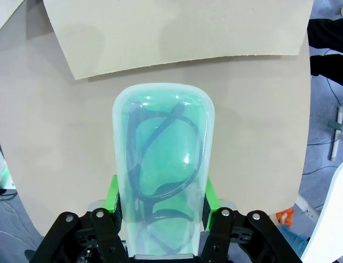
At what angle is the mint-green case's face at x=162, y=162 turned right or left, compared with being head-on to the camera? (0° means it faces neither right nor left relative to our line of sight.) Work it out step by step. Normal (right, down, forward): [0.04, 0.14, -0.99]
Result: 0 deg.
